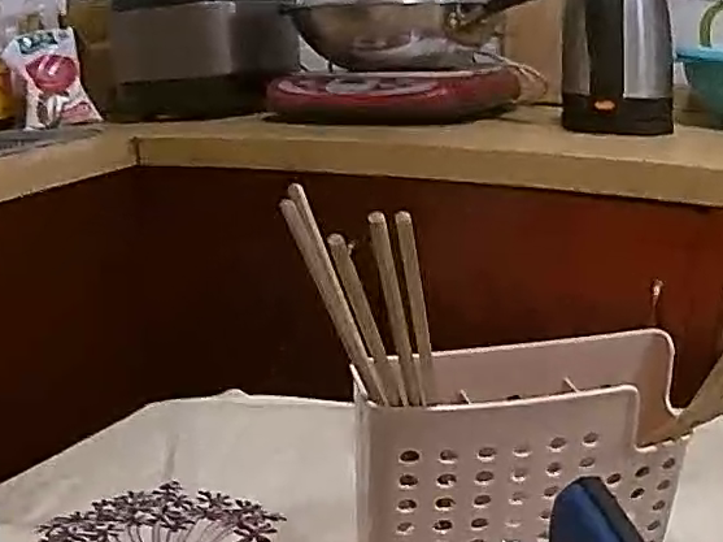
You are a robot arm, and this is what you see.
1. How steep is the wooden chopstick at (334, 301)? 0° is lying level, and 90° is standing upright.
68°.
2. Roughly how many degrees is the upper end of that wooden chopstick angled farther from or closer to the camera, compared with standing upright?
Closer to the camera by 8°.
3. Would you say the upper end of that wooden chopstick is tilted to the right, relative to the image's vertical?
No.
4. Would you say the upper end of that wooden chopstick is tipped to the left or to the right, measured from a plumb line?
To the left.
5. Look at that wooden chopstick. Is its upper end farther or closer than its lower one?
Closer.
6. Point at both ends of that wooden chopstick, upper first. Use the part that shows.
(287, 197) and (380, 405)
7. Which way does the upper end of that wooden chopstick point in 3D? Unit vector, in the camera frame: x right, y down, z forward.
(-0.36, -0.84, -0.41)
